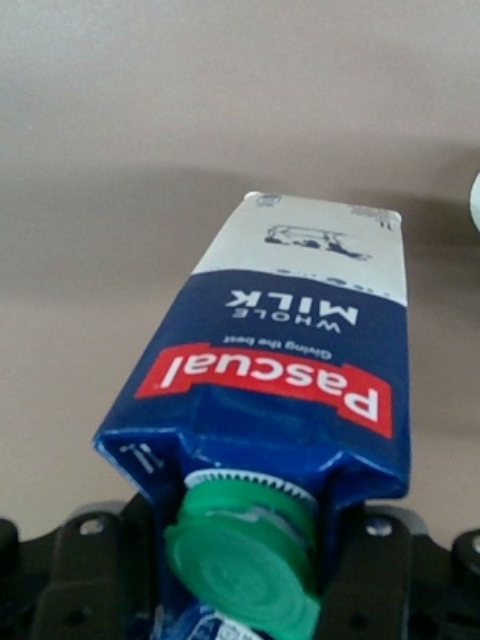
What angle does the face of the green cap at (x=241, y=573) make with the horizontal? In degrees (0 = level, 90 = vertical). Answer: 14°
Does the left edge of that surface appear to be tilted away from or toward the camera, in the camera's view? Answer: Away from the camera
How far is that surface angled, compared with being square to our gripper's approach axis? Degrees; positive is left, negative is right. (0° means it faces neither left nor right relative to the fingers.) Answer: 16
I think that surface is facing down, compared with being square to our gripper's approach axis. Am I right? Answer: Yes
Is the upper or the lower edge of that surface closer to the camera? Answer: The upper edge
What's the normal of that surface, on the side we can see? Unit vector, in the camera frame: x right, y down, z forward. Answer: [-0.34, 0.48, -0.81]
